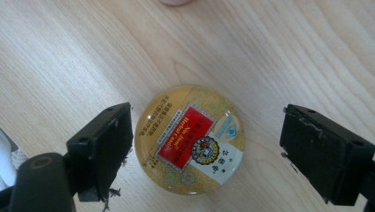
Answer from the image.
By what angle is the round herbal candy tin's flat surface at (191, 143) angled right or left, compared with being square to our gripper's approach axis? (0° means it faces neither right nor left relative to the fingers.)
2 deg right
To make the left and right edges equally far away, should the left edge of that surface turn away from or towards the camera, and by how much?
turn it 3 deg away from the camera
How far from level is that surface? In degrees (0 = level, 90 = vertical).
2 deg
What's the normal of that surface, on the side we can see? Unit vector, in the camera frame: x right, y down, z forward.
x=0.04, y=-0.02, z=-1.00
